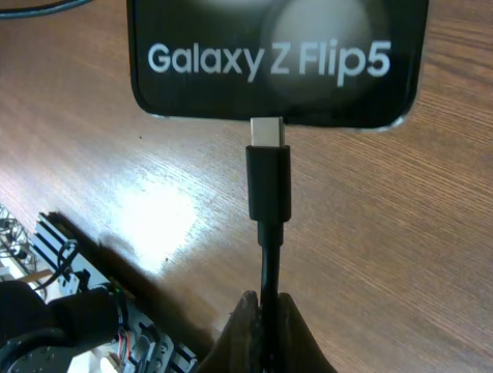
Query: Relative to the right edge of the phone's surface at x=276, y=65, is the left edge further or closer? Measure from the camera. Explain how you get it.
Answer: Normal (right, down, forward): [-0.36, 0.23, -0.90]
Result: Further
